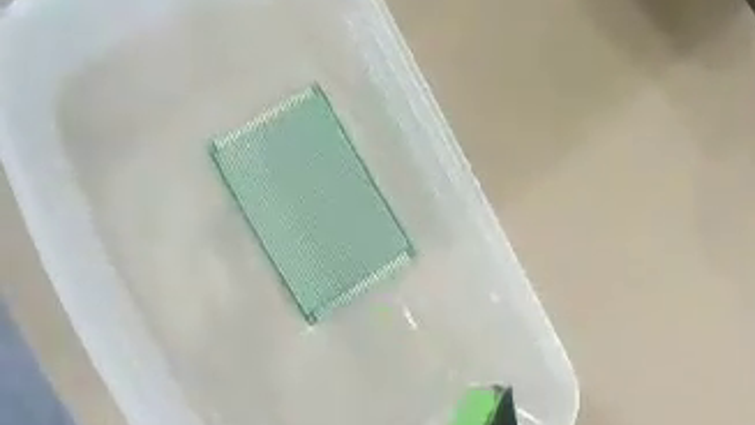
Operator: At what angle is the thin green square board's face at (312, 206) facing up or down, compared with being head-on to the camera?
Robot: 2° up
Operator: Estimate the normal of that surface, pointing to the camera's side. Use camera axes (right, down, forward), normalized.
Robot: (0.17, -0.03, -0.99)
